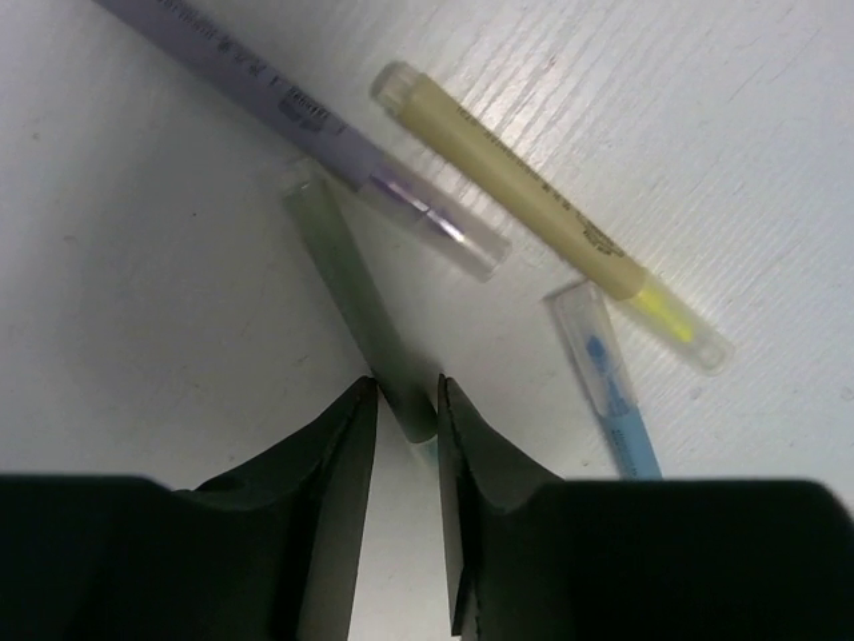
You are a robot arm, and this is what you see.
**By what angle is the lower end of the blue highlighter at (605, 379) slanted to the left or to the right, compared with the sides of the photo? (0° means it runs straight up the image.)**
21° to the right

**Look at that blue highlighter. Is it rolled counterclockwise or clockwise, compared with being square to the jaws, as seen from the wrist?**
counterclockwise

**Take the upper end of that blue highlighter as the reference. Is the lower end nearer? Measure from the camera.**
no

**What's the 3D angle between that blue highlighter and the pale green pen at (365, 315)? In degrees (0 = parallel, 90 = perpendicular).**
6°

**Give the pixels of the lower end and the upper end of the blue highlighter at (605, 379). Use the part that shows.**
(645, 481) and (568, 284)

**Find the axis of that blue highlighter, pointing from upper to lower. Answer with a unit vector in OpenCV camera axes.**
x=0.43, y=0.85, z=0.30

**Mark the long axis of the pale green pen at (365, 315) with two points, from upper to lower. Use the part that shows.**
(299, 185) and (429, 440)

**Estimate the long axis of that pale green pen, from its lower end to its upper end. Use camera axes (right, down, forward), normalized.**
x=-0.38, y=-0.84, z=-0.39

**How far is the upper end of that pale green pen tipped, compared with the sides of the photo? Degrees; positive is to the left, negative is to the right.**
27

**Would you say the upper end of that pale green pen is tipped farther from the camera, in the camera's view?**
no

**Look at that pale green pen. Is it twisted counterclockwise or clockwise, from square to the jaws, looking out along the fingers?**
counterclockwise

